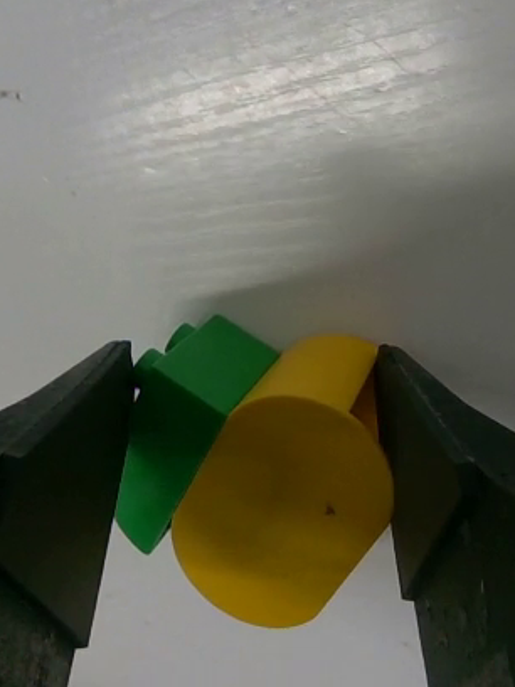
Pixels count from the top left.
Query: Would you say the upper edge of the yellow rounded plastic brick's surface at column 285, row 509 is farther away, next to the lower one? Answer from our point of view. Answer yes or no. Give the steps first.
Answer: Normal (right, down, forward): (-0.31, 0.36, -0.88)
Result: No
